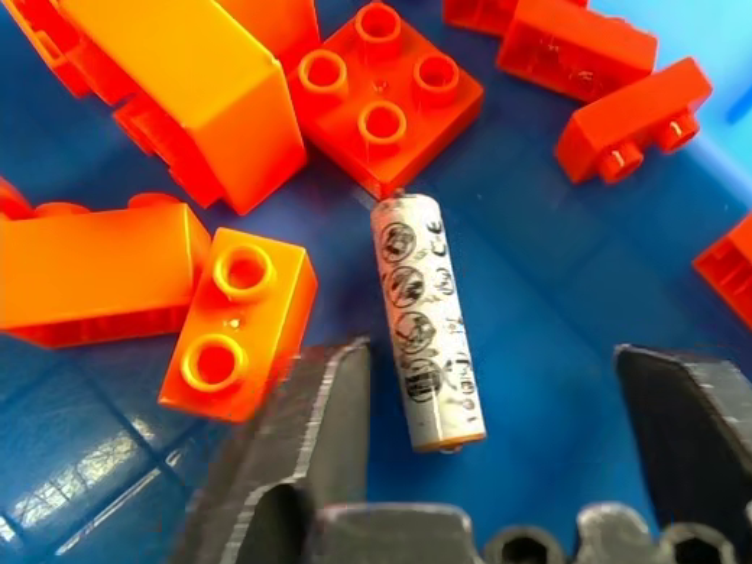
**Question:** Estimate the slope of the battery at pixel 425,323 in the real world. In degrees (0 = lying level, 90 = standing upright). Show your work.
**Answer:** Ends: lower 451,451; upper 398,193
Axis, upper to lower (right, down, forward): (0.16, 0.91, -0.38)
Up: (-0.01, -0.35, -0.94)
Result: 2 deg

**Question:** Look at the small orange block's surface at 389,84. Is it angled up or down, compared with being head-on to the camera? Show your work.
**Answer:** Normal (right, down, forward): (0.05, -0.27, -0.96)
Result: up

